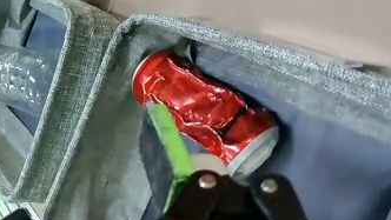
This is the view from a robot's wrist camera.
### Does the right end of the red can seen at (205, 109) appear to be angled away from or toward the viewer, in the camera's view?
toward the viewer

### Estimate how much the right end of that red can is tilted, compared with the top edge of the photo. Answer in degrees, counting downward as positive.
38

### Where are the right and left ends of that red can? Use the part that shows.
(267, 158) and (142, 60)

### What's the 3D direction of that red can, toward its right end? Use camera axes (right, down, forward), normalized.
x=0.67, y=0.53, z=-0.52

